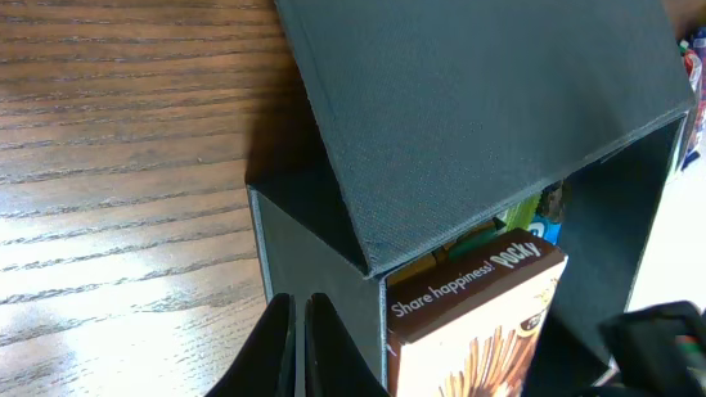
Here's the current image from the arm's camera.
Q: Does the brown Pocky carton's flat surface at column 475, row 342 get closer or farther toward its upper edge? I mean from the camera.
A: closer
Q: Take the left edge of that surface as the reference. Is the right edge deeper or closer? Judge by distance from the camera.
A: deeper
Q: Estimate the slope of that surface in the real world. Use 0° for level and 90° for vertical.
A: 6°
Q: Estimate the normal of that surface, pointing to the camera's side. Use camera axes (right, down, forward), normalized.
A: [0.52, 0.41, -0.75]
